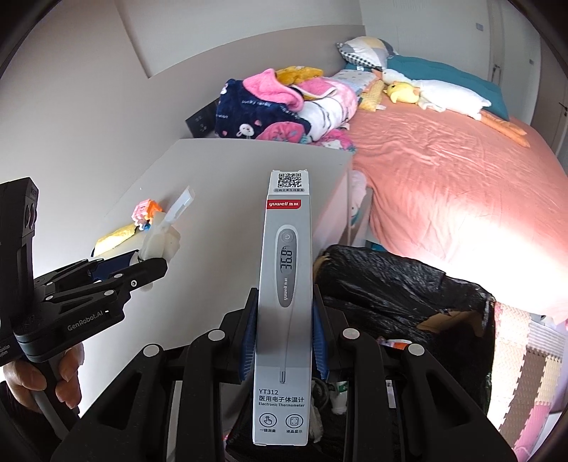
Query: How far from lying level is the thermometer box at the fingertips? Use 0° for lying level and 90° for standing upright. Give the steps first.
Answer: Ends: upper [288, 170]; lower [280, 446]
Axis, lower to upper (right, down, forward): x=0.03, y=-0.89, z=0.46
Up: x=-0.21, y=-0.58, z=-0.79
Result: 9 deg
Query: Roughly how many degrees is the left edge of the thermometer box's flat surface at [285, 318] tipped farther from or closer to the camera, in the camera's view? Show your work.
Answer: Normal (right, down, forward): x=-0.07, y=-0.46, z=-0.89
Result: 4 deg farther
